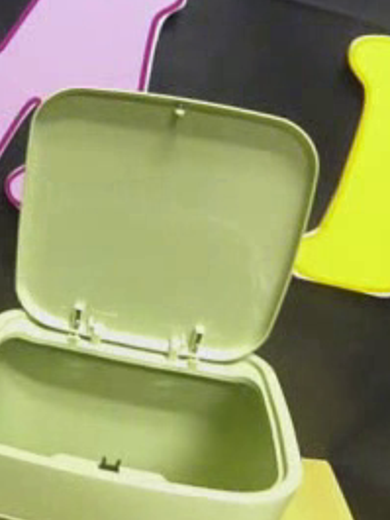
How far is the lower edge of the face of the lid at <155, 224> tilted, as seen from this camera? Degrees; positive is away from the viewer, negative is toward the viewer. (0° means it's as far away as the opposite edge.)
17

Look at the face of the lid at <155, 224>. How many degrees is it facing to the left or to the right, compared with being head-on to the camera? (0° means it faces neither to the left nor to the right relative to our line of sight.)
4° left

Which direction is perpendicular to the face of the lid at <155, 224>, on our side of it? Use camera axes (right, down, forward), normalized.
x=-0.01, y=0.34, z=-0.94

